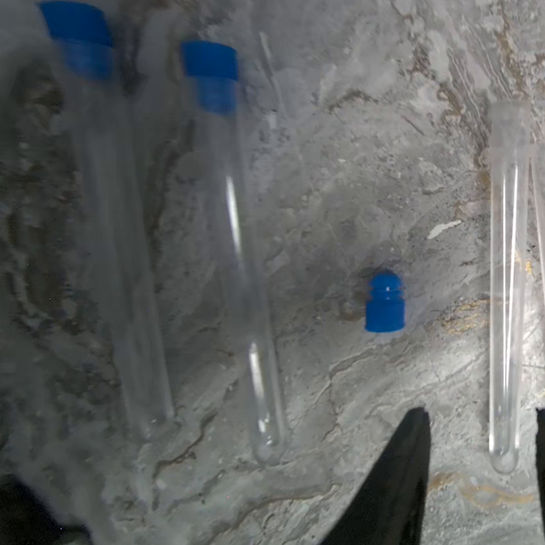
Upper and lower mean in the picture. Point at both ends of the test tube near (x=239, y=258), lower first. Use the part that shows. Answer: (x=276, y=462) and (x=201, y=40)
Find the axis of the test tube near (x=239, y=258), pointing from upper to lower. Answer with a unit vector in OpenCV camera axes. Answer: [0.17, 0.97, 0.19]
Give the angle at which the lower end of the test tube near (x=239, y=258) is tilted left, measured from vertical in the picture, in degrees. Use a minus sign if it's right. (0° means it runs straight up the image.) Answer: -10
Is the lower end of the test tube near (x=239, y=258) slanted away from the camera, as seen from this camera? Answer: Yep.
